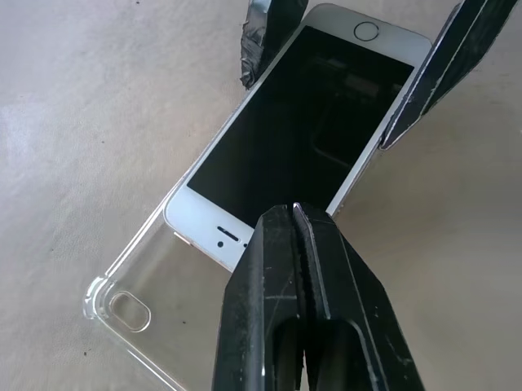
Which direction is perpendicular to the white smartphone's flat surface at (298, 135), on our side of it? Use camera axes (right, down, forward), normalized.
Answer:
(-0.12, -0.33, -0.94)
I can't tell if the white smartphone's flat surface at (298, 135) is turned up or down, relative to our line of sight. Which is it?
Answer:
Up
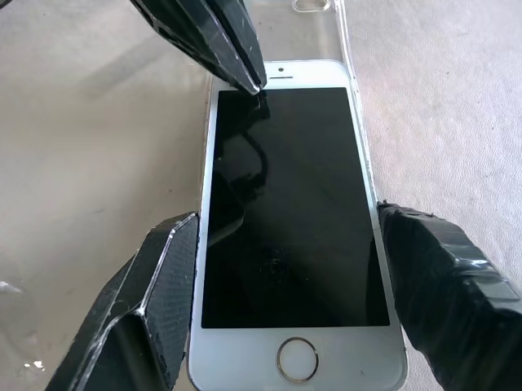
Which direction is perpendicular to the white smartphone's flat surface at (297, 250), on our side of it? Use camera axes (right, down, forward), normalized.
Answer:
(-0.04, -0.48, -0.88)
